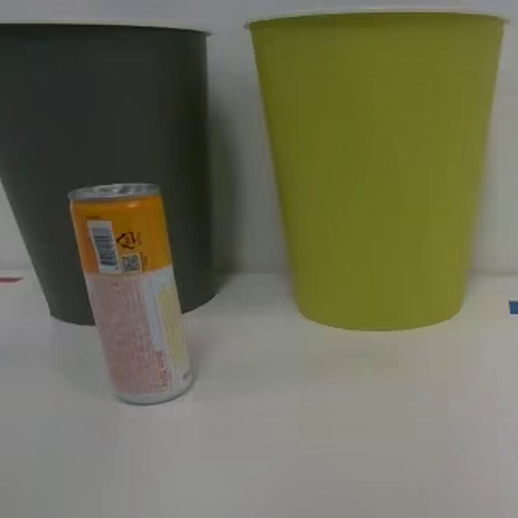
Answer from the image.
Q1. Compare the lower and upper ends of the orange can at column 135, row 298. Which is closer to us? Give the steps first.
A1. Ends: upper column 114, row 184; lower column 154, row 403
Axis, lower to upper (right, down, forward): [-0.06, -0.97, -0.25]
Result: Upper.

